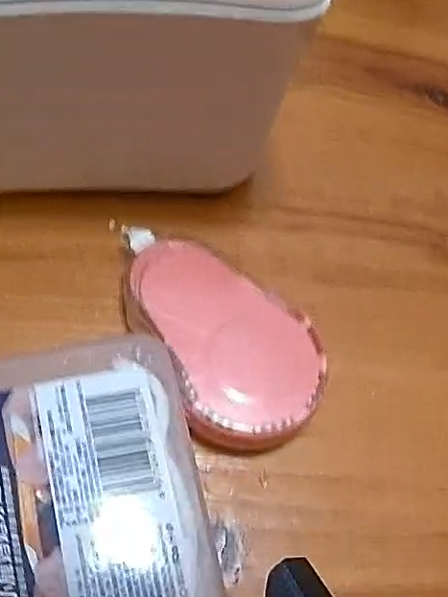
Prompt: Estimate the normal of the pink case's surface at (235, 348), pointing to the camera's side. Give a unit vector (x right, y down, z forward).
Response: x=0.14, y=-0.47, z=-0.87

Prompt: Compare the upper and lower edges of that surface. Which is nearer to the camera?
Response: The lower edge.

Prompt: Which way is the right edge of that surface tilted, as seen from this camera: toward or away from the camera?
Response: Away from the camera.

